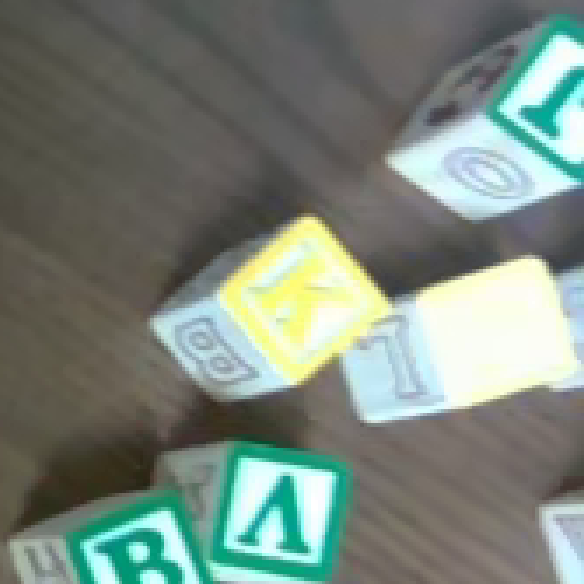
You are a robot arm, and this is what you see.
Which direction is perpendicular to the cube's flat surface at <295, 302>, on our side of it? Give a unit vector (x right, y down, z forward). x=0.51, y=-0.19, z=-0.84
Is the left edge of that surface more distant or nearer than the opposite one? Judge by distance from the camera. nearer
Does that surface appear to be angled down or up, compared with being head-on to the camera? up
